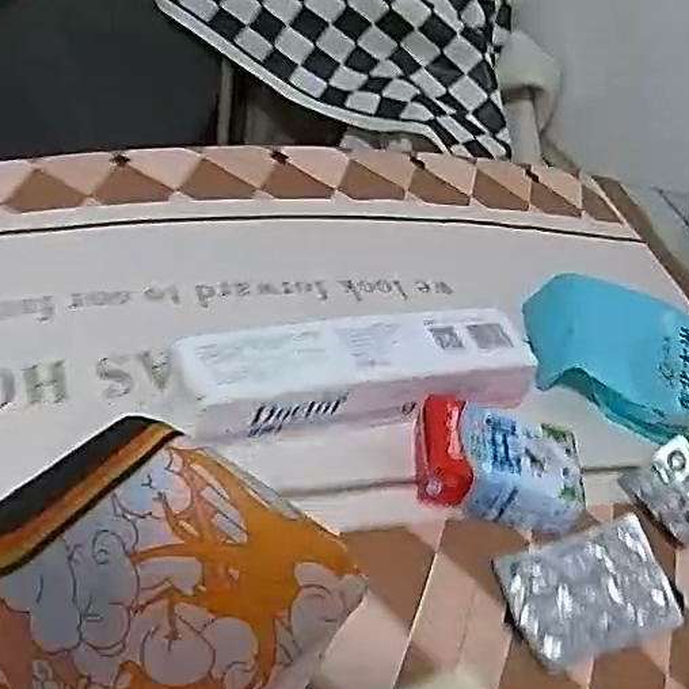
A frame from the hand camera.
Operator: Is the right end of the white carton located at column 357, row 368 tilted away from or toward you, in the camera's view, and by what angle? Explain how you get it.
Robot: Ends: right column 532, row 345; left column 181, row 398
Axis, left to right (right, down, forward): [0.87, -0.15, 0.47]
Result: away by 30°
